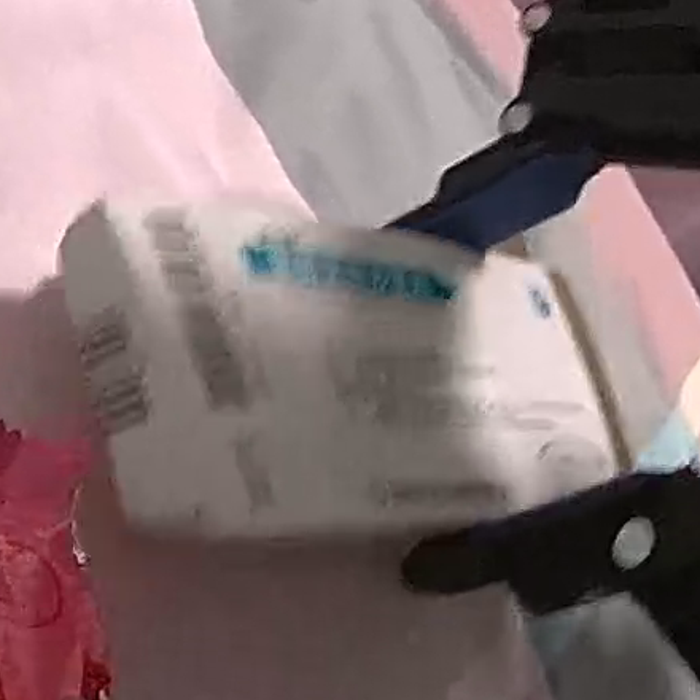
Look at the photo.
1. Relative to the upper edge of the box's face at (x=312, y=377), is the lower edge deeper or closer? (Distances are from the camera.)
closer
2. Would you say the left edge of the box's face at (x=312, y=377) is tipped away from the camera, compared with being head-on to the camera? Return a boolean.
false
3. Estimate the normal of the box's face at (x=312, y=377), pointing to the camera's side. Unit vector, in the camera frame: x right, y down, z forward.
x=0.60, y=-0.50, z=-0.62
